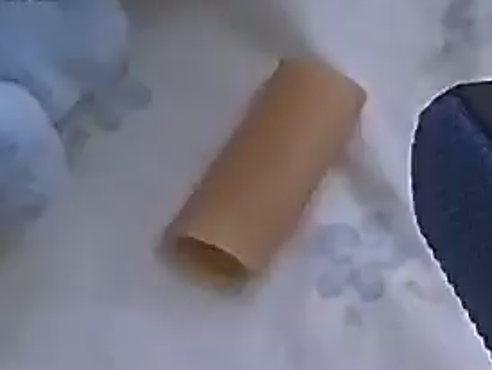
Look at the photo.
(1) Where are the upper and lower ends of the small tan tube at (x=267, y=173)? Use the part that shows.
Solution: (x=332, y=64) and (x=199, y=279)
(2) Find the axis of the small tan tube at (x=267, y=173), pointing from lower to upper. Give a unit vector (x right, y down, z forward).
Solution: x=0.50, y=-0.82, z=0.28
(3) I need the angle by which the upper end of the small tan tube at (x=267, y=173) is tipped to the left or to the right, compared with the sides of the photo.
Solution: 32° to the right
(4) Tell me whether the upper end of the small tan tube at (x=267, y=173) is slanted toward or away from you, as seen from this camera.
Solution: Away from me
